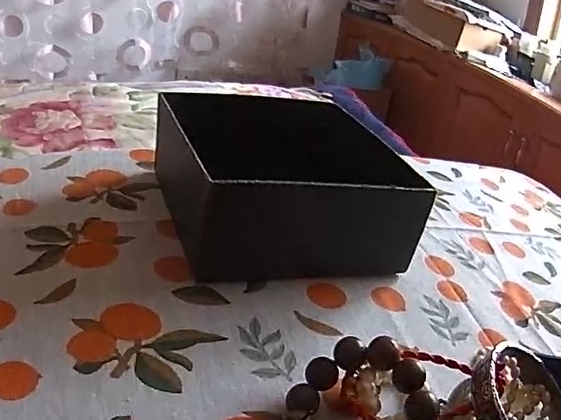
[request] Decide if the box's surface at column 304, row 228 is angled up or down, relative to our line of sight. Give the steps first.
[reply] Normal (right, down, forward): (0.32, 0.53, -0.79)
Result: down
